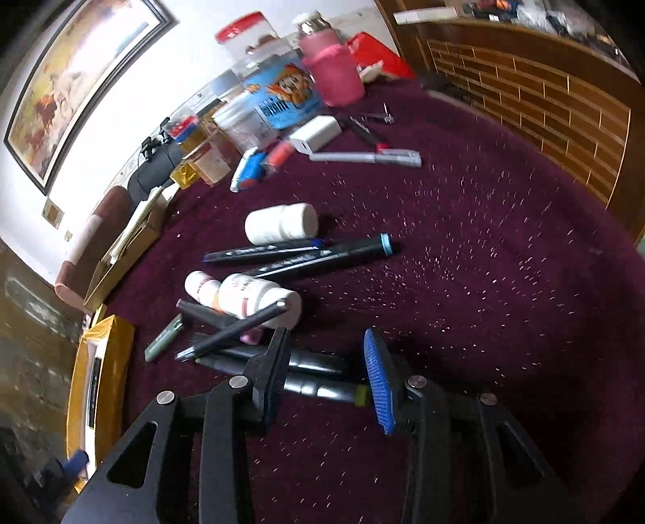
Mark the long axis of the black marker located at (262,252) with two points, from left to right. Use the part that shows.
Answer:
(202,261) and (323,245)
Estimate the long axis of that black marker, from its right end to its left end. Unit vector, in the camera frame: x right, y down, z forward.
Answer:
[-0.89, 0.07, 0.46]
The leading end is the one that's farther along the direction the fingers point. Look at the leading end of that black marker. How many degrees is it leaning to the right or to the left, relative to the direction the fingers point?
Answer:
left by 64 degrees
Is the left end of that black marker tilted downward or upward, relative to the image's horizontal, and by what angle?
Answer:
down by 8 degrees
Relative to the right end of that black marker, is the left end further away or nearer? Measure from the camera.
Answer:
further away
